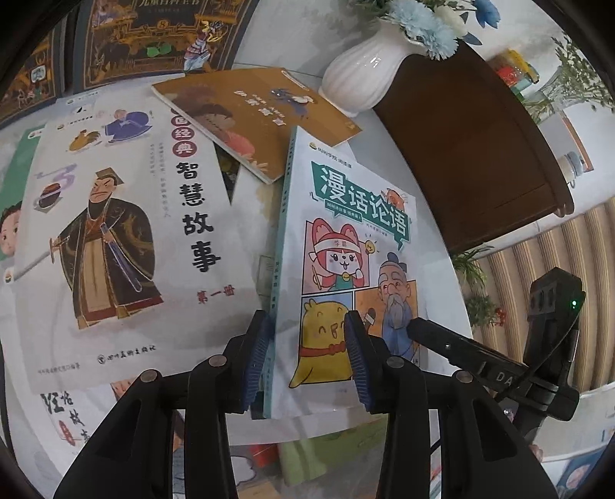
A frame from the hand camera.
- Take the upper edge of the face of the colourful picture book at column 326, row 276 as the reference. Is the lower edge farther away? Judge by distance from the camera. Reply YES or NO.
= NO
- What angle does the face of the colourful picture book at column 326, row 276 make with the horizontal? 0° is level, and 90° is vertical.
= 10 degrees
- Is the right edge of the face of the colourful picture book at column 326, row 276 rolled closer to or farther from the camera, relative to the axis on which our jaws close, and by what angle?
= farther from the camera by 32 degrees
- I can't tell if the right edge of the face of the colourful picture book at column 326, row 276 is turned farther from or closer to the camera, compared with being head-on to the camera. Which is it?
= farther from the camera
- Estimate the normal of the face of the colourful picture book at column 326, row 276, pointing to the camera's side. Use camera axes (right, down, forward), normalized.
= x=0.55, y=-0.29, z=-0.78
